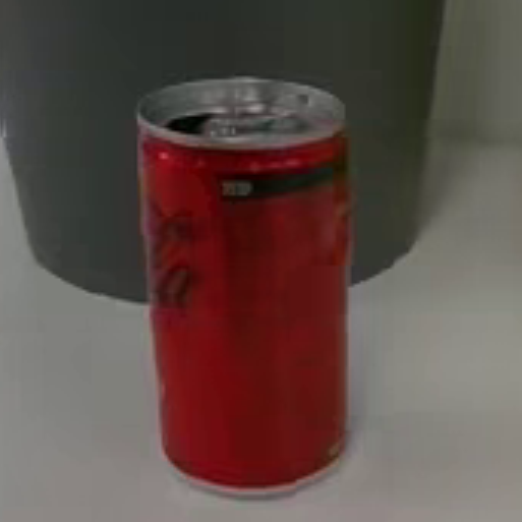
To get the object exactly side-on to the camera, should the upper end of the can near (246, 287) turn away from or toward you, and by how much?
turn it away from me by 24°
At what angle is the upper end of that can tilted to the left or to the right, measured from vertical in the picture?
left by 3°
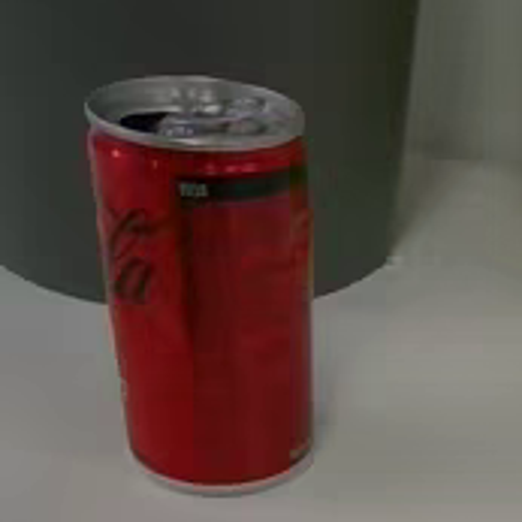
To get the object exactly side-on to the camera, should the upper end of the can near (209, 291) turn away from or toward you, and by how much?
turn it away from me by 24°
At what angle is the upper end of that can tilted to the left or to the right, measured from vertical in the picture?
left by 6°
